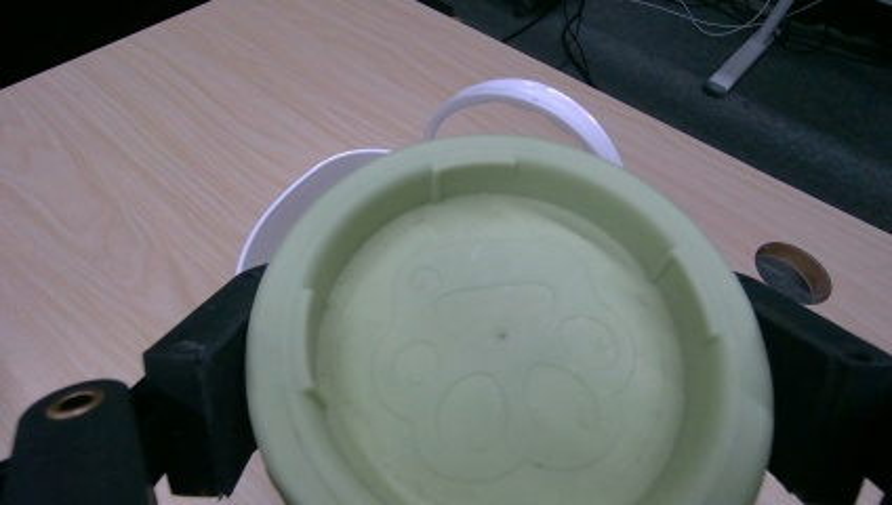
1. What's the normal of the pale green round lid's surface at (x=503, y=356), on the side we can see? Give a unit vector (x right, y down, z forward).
(0.02, -0.44, -0.90)
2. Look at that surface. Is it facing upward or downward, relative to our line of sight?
up
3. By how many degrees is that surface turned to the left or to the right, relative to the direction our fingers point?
right by 1°
